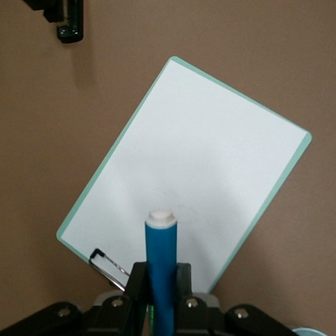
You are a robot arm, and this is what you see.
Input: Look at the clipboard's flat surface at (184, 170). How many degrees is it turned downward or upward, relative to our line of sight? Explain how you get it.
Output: Normal (right, down, forward): (-0.23, -0.12, -0.96)
Result: Up by 7°.
